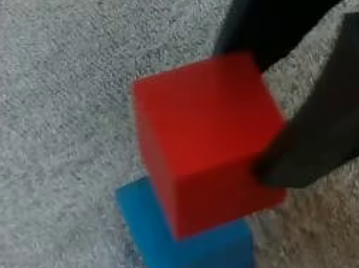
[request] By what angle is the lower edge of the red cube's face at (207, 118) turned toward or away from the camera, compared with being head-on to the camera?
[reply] 32° toward the camera
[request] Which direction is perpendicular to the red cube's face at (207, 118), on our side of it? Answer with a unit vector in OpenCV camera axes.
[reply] x=-0.01, y=-0.51, z=-0.86
